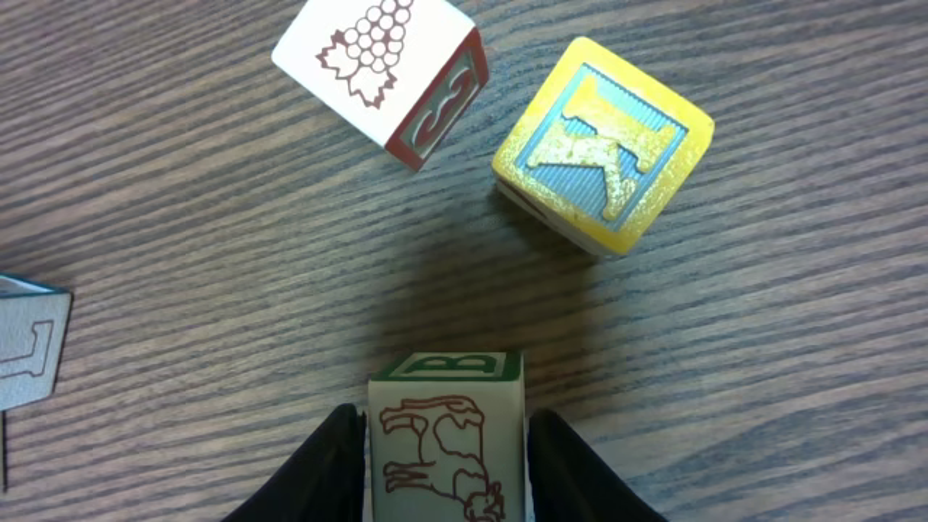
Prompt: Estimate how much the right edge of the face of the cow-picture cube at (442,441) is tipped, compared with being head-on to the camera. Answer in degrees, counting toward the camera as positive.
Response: 6

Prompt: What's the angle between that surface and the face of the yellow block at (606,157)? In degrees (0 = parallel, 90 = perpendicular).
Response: 5°

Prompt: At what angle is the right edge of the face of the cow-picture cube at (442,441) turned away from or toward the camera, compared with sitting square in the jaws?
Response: 4° toward

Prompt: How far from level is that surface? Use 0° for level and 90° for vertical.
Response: 5°

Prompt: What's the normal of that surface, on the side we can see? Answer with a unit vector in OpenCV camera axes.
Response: x=-0.06, y=-0.05, z=-1.00

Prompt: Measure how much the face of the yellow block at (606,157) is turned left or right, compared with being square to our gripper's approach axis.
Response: 8° left

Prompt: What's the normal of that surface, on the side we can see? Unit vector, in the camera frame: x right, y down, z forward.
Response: x=-0.12, y=0.02, z=-0.99

